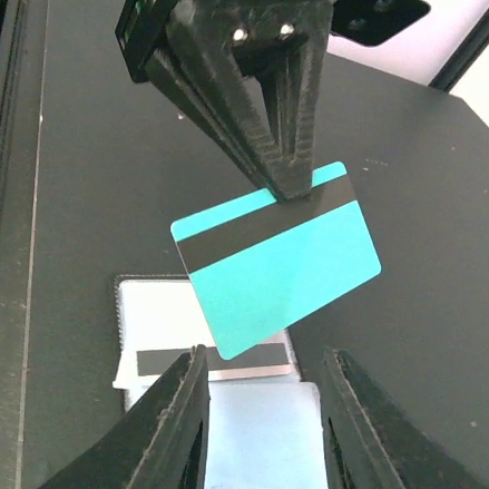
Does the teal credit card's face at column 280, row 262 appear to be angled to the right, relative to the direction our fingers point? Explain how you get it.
Normal (right, down, forward): [0.40, -0.12, -0.91]
Fingers: [0.04, -0.48, 0.88]
Result: Yes
